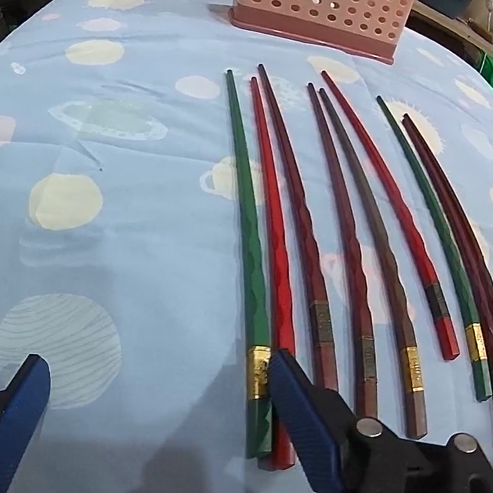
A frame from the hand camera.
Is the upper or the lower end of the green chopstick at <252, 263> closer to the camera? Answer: The lower end.
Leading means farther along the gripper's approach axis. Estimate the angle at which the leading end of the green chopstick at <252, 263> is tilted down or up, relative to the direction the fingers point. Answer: Up by 41°.
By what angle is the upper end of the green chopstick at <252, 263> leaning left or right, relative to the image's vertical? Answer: Left by 4°.
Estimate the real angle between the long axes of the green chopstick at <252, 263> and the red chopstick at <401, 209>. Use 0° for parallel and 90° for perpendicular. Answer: 4°.
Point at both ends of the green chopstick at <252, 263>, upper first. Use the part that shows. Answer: <228, 70> and <258, 457>
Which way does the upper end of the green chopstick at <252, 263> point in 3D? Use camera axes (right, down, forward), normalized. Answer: [-0.06, -0.82, 0.57]
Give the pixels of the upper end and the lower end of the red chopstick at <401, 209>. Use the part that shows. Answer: <322, 71> and <452, 359>
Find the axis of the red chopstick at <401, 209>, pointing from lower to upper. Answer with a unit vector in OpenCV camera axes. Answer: [-0.13, -0.82, 0.55]
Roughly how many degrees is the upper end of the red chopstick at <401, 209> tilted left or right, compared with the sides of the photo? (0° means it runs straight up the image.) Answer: Left by 24°.
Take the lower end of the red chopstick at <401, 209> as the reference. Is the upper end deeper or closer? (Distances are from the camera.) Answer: Deeper.
